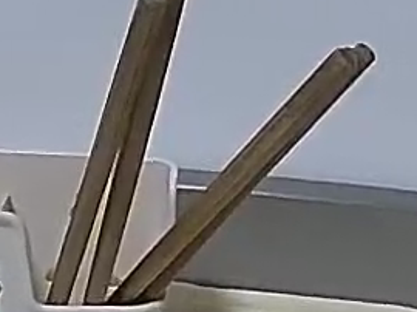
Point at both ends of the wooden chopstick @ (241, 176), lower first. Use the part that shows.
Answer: (117, 310) and (362, 43)
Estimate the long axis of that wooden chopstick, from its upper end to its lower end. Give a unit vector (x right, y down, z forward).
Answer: [-0.54, 0.62, 0.56]
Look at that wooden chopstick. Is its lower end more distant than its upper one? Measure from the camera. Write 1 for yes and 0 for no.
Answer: 1
